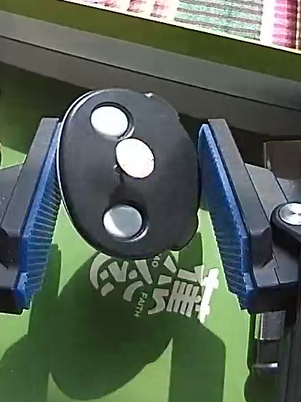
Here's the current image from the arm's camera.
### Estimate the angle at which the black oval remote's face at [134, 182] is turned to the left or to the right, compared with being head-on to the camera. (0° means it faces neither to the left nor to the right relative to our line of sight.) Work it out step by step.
Normal (right, down, forward): (0.24, -0.04, -0.97)
Result: To the right by 12°

